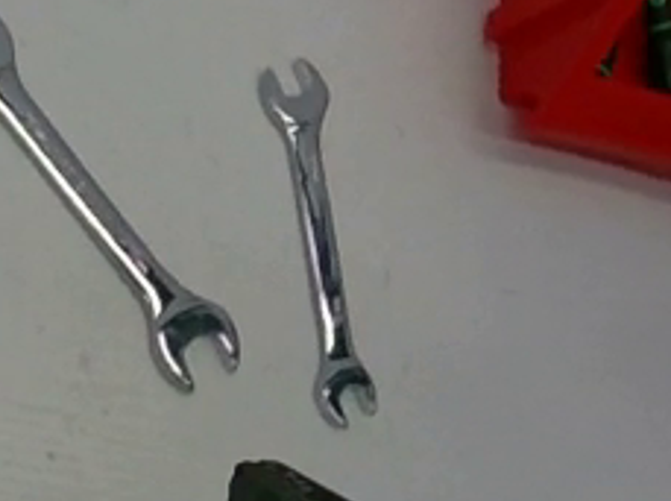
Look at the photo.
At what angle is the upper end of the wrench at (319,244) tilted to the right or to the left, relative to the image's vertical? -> 10 degrees left
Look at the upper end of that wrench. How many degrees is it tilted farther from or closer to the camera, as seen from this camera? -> 12 degrees farther
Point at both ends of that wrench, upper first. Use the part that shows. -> (288,62) and (350,425)
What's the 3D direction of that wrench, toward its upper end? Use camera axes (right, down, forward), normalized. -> [-0.17, -0.97, 0.19]
